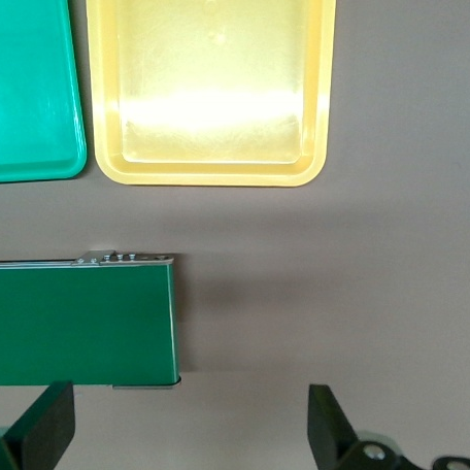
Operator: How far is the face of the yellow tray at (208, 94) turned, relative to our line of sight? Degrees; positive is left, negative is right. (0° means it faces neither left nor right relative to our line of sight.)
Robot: 4
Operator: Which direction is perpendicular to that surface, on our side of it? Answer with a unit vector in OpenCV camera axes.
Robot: [0.00, 0.20, -0.98]
